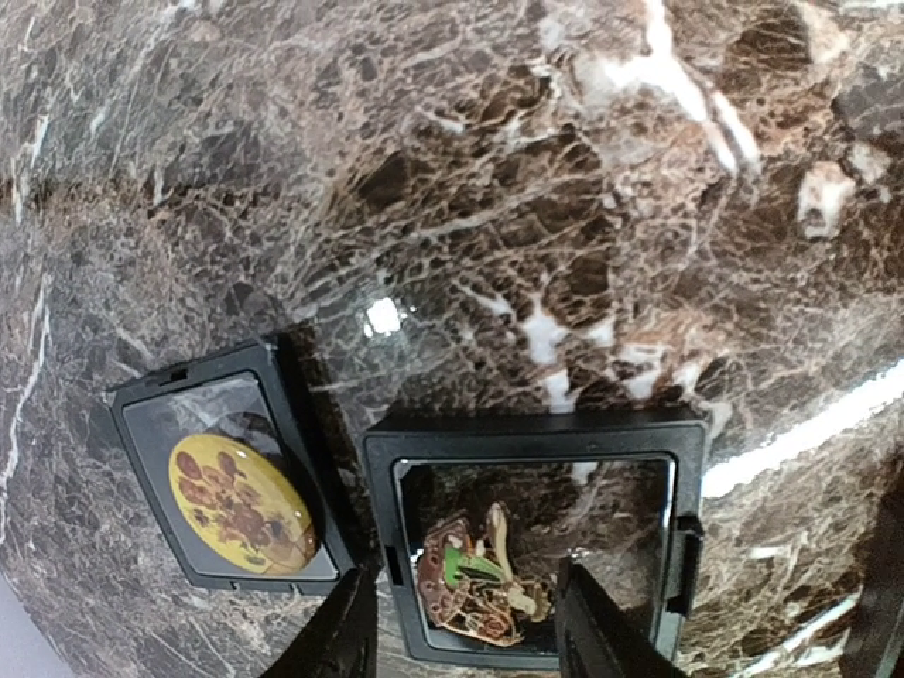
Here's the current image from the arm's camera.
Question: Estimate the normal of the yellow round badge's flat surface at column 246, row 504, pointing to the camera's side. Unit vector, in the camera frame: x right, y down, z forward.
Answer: [-0.20, 0.31, -0.93]

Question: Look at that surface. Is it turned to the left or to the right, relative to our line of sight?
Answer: left

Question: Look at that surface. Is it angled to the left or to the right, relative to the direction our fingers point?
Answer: left

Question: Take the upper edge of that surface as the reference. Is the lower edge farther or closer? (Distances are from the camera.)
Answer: farther

